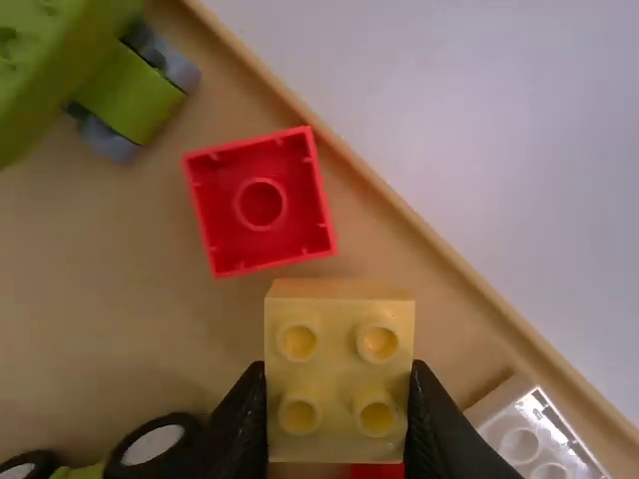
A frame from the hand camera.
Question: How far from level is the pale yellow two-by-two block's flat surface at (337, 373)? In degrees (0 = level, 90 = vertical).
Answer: 8 deg

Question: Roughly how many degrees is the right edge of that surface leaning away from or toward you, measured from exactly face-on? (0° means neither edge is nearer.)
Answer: 1 deg toward me

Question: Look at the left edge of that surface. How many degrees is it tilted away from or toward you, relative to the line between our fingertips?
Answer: 2 deg away from me

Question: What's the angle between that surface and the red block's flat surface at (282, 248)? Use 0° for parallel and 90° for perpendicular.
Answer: 4 deg

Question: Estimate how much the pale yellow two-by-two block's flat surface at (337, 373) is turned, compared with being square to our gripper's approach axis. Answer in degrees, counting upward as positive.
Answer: 23

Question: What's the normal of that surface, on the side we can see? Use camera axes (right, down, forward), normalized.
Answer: [-0.06, 0.05, -1.00]

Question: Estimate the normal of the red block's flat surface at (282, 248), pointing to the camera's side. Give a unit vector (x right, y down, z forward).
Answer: [-0.11, 0.09, -0.99]

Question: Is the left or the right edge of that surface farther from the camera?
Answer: the left edge

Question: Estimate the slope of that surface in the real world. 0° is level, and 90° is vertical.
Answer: 9 deg

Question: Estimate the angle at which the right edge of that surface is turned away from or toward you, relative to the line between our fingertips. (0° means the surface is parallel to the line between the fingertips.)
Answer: 5 deg toward me

